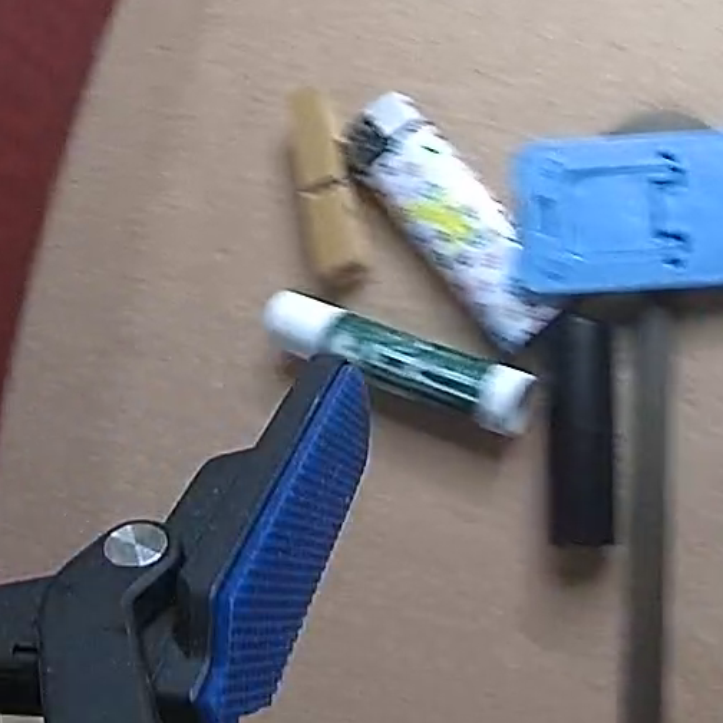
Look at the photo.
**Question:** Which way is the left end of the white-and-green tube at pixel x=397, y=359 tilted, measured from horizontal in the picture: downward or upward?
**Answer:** Up

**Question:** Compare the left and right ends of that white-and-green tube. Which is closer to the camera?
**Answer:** Right

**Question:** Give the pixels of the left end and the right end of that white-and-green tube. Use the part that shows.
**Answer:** x=265, y=305 and x=532, y=409

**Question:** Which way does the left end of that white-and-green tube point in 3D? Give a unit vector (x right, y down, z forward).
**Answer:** x=-0.81, y=-0.32, z=0.48

